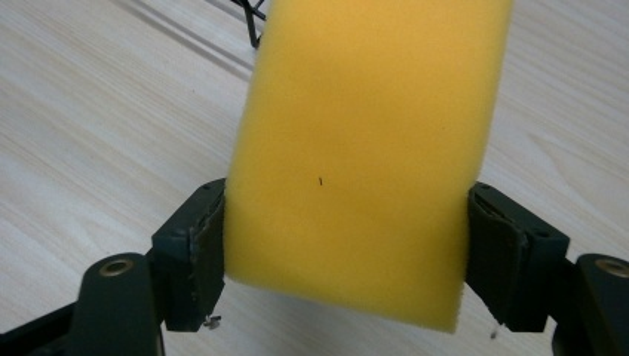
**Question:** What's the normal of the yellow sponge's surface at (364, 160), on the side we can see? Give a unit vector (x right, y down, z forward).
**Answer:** (-0.02, 0.00, -1.00)

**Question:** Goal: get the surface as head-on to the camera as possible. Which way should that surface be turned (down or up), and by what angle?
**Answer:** Turn it down by 3°.

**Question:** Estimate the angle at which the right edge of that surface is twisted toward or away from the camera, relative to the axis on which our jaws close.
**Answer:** Toward by 2°.

